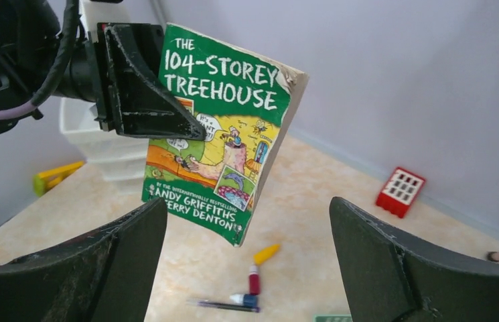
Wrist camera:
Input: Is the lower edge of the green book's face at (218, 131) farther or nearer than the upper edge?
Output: farther
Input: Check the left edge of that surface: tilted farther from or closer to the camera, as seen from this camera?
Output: farther from the camera
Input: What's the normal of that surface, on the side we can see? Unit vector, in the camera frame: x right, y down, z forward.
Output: x=-0.33, y=0.38, z=-0.86
